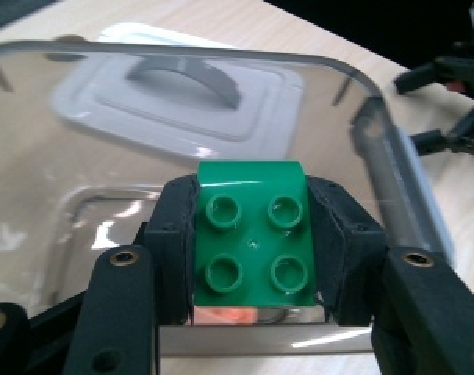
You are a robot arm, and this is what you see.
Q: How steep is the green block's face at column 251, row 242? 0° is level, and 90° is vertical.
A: 15°
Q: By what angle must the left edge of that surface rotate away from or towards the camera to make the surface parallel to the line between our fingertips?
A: turn it towards the camera by 2°
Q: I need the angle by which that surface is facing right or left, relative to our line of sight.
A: right by 2°
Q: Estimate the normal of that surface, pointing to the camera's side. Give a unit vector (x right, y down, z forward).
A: [0.00, -0.30, -0.96]
